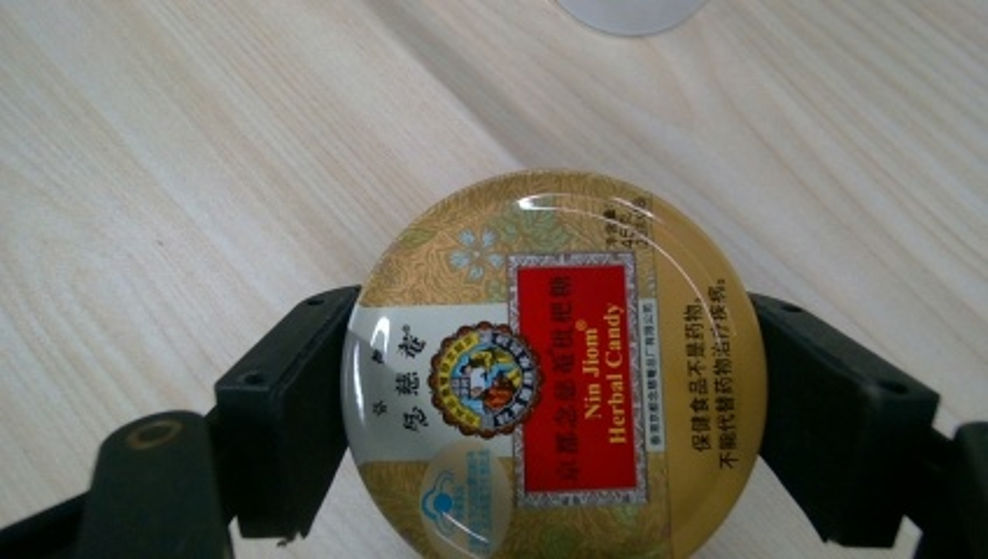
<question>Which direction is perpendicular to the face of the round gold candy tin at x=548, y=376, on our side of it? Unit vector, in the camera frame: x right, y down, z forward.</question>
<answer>(0.03, -0.11, -0.99)</answer>
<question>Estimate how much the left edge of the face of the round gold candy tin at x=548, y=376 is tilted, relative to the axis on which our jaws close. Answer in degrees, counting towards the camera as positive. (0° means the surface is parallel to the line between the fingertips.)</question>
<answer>1</answer>
